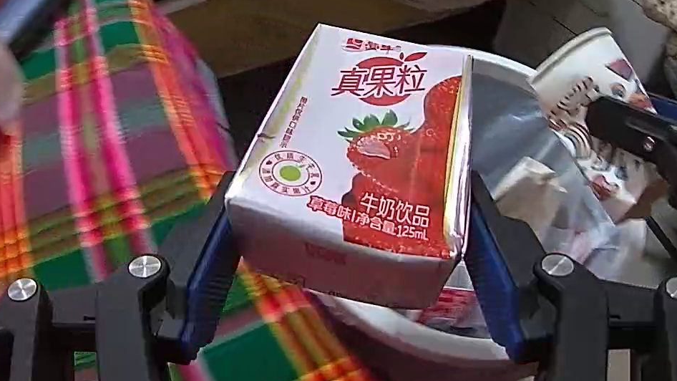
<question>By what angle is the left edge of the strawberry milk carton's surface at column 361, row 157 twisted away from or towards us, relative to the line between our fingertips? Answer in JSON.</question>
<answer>{"direction": "towards", "degrees": 4}</answer>
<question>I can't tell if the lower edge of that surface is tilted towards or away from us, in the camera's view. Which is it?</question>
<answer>Towards.</answer>
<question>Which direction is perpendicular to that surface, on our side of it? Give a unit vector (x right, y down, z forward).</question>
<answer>(0.05, -0.50, -0.87)</answer>
